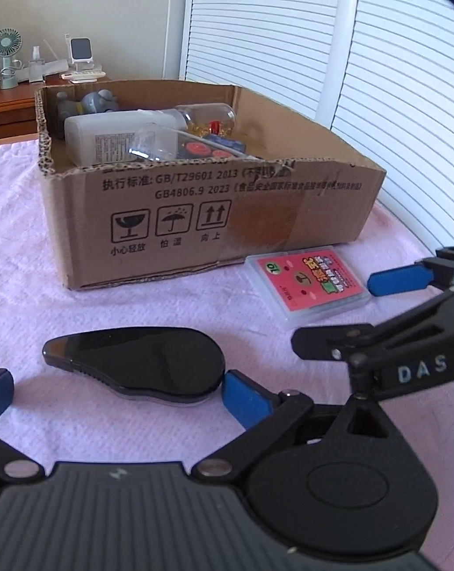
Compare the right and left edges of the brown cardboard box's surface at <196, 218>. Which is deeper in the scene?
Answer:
the right edge
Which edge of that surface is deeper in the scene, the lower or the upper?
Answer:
the lower edge
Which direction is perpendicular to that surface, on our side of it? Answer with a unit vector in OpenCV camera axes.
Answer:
(0.45, 0.71, -0.55)
